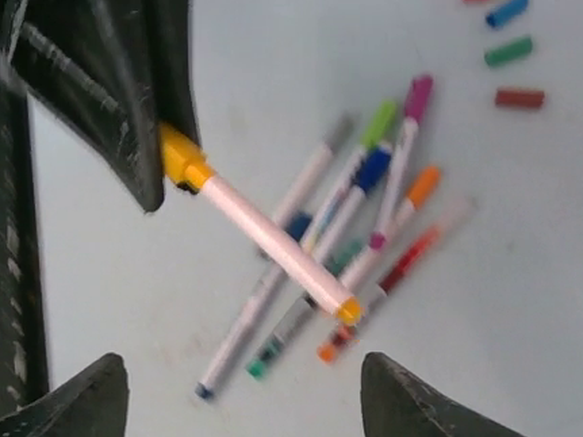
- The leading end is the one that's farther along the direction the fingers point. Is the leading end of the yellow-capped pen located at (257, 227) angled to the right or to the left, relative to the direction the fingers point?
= to the left
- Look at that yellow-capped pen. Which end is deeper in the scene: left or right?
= the left end
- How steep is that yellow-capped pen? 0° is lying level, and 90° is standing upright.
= 4°
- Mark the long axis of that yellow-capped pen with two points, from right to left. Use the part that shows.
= (359, 318) and (153, 134)
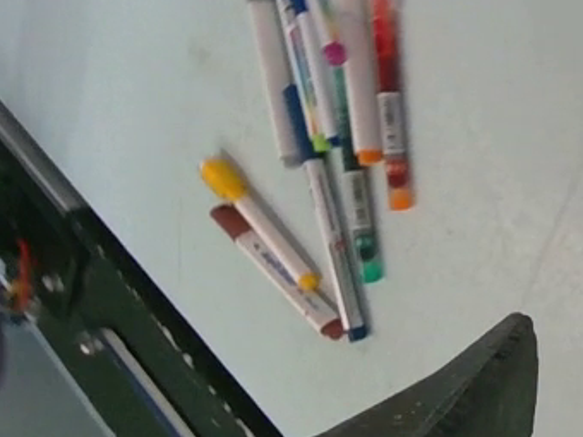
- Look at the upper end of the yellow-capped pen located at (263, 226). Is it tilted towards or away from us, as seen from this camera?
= away from us
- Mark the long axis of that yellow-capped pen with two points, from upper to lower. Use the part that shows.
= (207, 159) and (315, 289)
